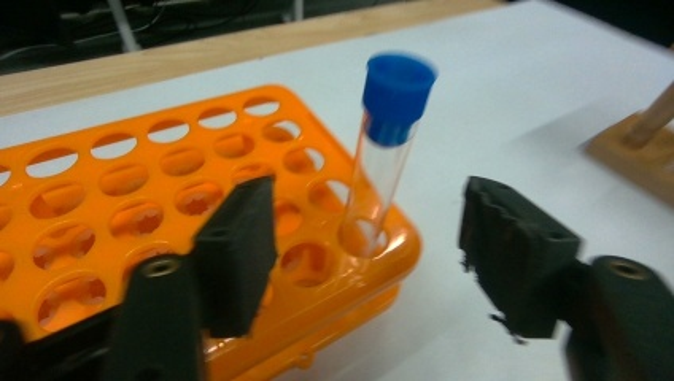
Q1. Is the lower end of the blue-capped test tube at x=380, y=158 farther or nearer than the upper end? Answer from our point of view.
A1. farther

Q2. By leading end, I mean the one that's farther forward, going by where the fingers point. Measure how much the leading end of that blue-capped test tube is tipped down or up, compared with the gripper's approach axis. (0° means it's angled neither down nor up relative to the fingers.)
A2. 58° down

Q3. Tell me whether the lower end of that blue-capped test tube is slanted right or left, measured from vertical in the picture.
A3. left

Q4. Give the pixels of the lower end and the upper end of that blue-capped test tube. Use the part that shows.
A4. x=354, y=255 and x=407, y=54

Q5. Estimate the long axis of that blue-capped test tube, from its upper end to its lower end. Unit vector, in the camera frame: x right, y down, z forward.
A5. x=-0.09, y=0.64, z=0.76

